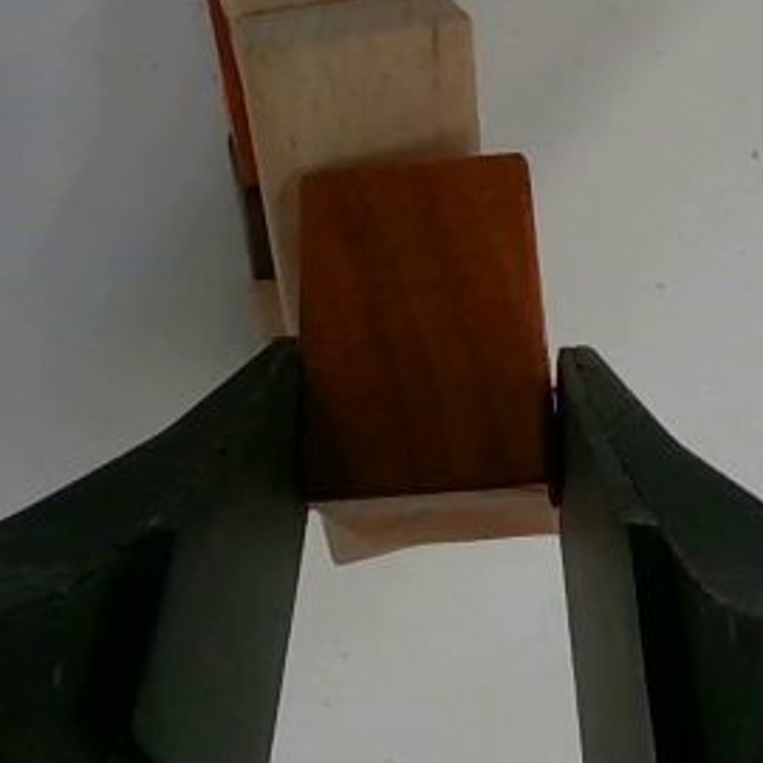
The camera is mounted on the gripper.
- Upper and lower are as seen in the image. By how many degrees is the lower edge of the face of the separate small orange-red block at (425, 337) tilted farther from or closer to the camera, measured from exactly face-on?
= Closer by 8 deg.
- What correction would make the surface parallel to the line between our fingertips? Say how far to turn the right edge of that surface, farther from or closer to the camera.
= Turn it farther from the camera by 2 deg.
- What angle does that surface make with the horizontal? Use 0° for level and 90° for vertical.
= 45 deg.
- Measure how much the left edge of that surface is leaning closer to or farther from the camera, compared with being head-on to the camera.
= Farther by 5 deg.
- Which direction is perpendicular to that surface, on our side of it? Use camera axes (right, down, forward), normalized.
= x=-0.13, y=-0.09, z=-0.99
